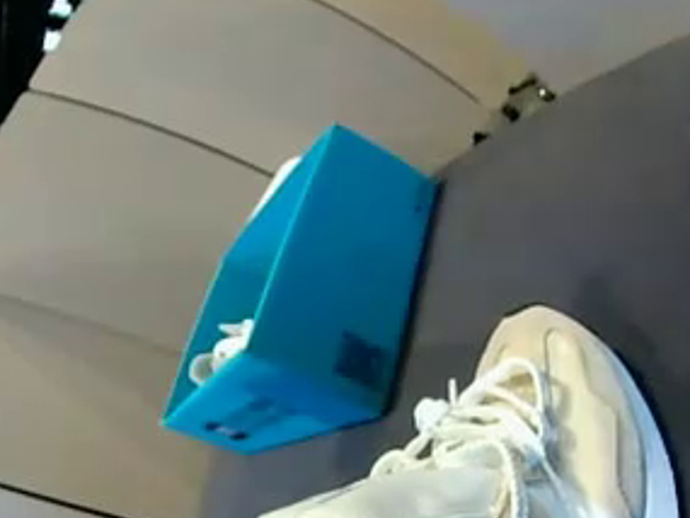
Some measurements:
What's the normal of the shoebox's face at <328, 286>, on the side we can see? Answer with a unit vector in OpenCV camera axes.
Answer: x=0.51, y=-0.41, z=-0.76
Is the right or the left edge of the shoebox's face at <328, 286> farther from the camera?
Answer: right
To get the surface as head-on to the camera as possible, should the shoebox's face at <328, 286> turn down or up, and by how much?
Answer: turn it down by 25 degrees
